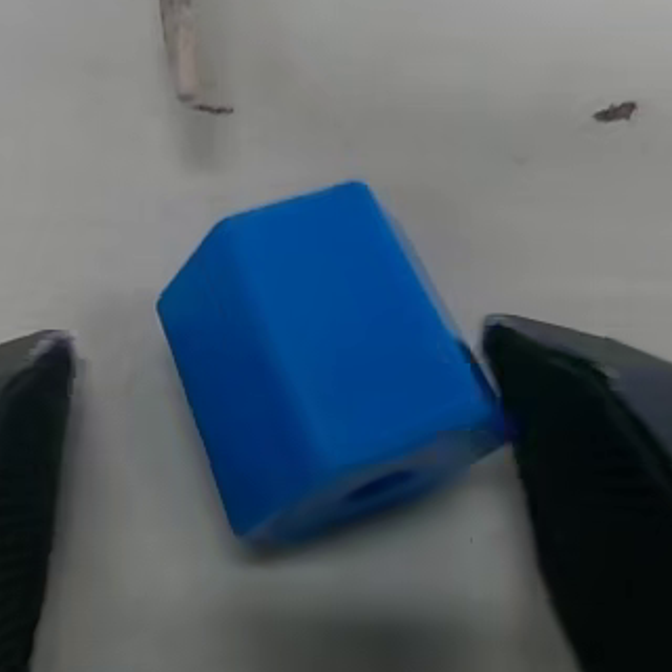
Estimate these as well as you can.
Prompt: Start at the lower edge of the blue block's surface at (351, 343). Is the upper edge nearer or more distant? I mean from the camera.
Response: more distant

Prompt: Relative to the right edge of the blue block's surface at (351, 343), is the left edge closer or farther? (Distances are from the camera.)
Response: closer

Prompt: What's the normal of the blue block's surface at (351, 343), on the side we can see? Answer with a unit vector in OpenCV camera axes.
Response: [0.20, -0.45, -0.87]

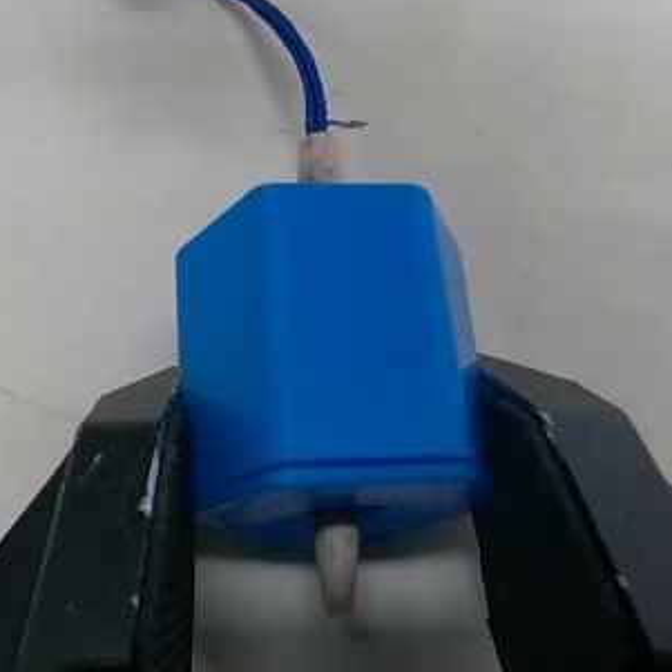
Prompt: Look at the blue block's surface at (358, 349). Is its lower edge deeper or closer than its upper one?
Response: closer

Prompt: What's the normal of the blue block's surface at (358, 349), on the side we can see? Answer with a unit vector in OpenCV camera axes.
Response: [0.22, -0.41, -0.89]

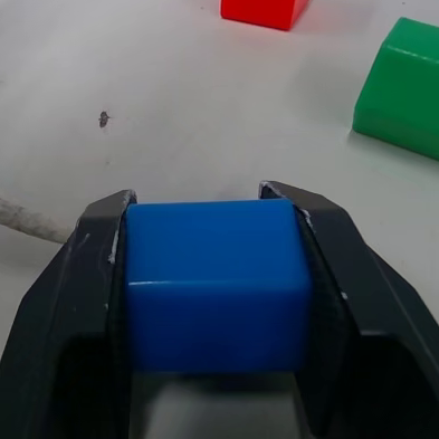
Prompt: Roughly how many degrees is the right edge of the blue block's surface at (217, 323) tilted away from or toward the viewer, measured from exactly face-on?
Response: away from the viewer by 3°

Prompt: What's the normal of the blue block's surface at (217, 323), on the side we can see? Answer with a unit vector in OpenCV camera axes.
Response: [0.06, 0.59, -0.81]

